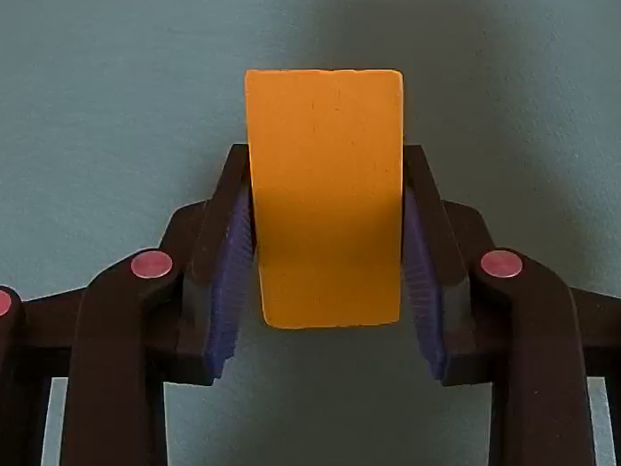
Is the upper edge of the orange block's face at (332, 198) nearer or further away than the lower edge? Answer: nearer
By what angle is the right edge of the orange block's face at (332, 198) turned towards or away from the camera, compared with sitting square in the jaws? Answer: 0°
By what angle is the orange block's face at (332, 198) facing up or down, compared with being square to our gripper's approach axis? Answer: up by 9°
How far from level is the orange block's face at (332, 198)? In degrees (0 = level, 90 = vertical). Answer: 53°
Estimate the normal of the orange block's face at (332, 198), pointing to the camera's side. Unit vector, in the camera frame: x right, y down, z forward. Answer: (-0.03, 0.49, -0.87)
